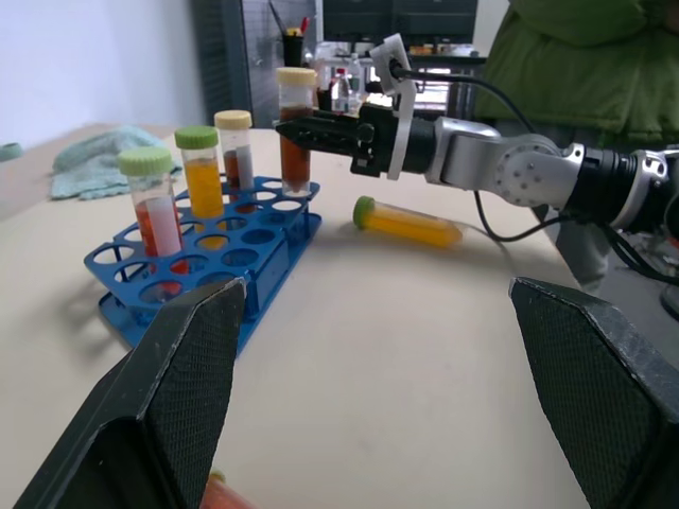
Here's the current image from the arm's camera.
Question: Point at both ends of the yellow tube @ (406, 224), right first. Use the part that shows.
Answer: (461, 238) and (353, 210)

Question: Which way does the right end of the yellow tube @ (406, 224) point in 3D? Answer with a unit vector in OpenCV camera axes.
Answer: x=0.89, y=0.27, z=-0.37

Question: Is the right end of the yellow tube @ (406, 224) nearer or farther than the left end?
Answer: nearer

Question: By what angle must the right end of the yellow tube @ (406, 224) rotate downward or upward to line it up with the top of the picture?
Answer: turn it 14° up

